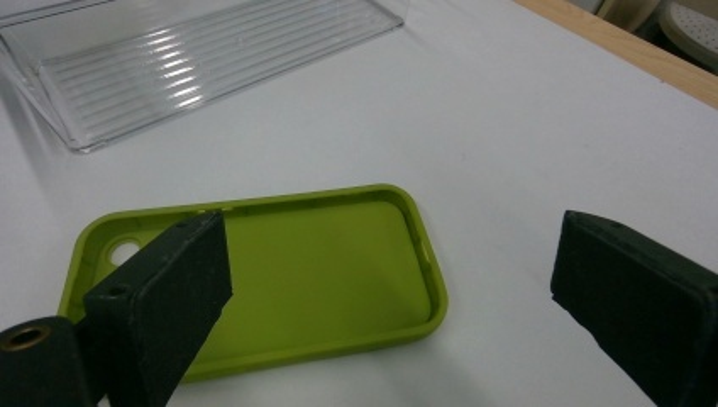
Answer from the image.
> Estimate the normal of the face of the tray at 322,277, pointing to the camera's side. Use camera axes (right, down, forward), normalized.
(0.09, -0.55, -0.83)
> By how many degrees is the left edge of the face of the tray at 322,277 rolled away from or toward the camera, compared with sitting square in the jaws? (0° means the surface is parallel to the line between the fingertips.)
4° toward the camera.
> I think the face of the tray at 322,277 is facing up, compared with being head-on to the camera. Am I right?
Yes.
